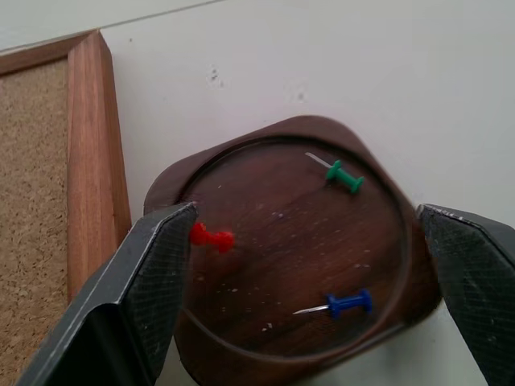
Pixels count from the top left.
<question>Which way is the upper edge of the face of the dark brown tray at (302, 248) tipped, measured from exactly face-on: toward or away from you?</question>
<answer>Away.</answer>
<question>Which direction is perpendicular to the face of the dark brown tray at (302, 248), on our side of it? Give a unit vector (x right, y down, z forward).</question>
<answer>[-0.07, -0.53, -0.85]</answer>
